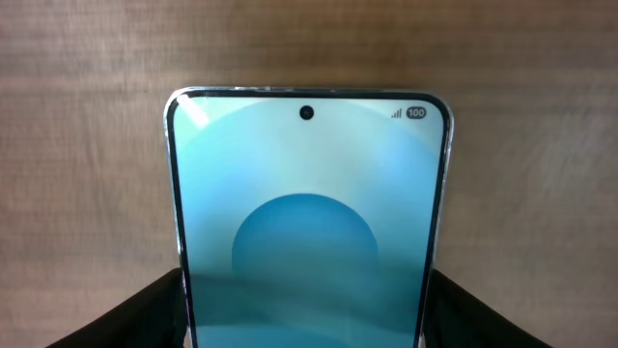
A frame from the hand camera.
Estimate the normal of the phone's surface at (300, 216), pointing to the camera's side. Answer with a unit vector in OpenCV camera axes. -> [-0.01, 0.26, -0.96]
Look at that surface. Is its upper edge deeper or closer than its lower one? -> Closer.
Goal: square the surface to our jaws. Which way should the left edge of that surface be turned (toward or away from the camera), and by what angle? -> 0 degrees.
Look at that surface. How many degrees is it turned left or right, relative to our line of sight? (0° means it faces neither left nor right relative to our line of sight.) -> 2 degrees left.
